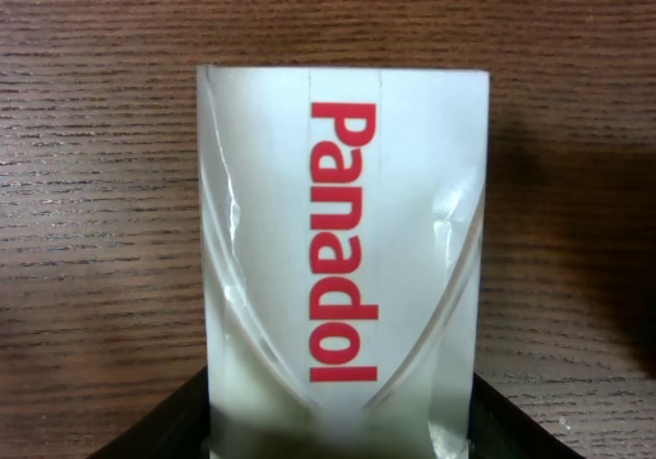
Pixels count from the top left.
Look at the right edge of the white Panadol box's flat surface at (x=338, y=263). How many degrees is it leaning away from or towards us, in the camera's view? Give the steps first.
Normal (right, down, forward): x=0.02, y=0.10, z=-1.00
Result: away by 2°
